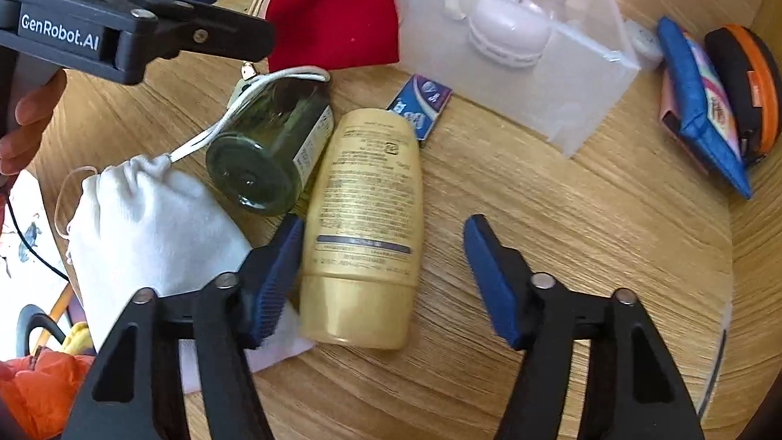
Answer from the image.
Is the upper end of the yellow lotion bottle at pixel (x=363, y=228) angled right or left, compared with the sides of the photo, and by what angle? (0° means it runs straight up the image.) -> right by 6 deg
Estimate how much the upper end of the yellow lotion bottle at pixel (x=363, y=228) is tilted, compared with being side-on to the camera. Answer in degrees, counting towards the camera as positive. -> -21
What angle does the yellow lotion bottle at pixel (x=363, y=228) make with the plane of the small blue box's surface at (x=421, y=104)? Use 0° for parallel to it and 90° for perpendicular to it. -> 3 deg
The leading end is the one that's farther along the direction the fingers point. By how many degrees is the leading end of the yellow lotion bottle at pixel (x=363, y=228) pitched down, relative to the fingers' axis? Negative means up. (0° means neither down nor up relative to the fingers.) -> -41
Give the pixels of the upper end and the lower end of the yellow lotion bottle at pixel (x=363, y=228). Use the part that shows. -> (x=376, y=108) and (x=352, y=348)
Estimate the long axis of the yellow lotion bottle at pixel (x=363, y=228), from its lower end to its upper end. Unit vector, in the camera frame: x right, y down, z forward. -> (0.06, -0.94, 0.34)
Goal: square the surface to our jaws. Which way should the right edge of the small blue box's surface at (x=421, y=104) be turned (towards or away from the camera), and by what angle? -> turn it towards the camera by 4 deg
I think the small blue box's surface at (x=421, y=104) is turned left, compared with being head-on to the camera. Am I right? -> no
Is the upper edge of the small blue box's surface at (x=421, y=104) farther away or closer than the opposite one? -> farther away
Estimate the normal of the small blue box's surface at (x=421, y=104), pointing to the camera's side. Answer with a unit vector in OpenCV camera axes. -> (0.10, -0.38, -0.92)
